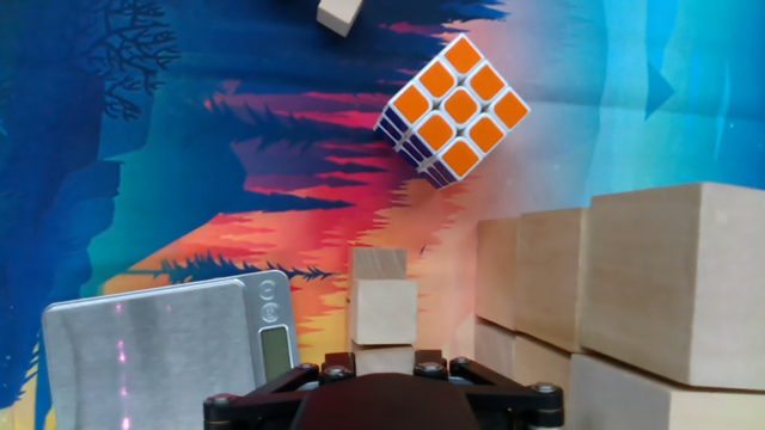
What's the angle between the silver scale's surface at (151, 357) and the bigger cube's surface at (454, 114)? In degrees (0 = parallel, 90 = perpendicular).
1 degree
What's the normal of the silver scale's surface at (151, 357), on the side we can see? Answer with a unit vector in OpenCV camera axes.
[0.16, -0.05, -0.99]
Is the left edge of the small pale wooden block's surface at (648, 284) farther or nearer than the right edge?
farther
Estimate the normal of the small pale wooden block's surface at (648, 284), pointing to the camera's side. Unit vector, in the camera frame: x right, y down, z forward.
[-0.98, -0.09, -0.18]
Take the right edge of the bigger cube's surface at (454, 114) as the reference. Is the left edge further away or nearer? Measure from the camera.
nearer
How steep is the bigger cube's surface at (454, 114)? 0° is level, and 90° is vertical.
1 degree
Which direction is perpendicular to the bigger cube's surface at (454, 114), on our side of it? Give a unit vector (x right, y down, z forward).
[0.15, -0.03, -0.99]
